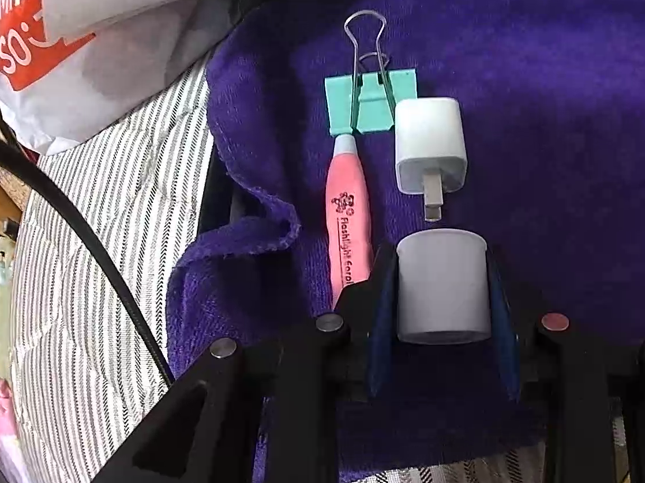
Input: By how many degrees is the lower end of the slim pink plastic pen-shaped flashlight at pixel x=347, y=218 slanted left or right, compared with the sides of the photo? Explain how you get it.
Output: Ends: lower x=352, y=301; upper x=345, y=135
Result: right by 2°
